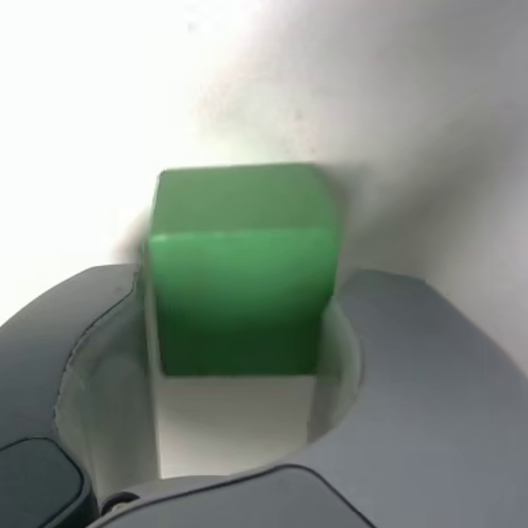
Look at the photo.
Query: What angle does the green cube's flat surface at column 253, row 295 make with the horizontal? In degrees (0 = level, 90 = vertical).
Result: 10 degrees
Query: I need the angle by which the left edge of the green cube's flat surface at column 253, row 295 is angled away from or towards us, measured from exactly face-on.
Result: 3 degrees towards
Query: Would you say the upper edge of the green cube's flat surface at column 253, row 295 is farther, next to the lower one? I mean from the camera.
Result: no
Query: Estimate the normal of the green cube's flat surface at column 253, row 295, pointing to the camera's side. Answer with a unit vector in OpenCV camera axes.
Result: [0.07, 0.34, -0.94]
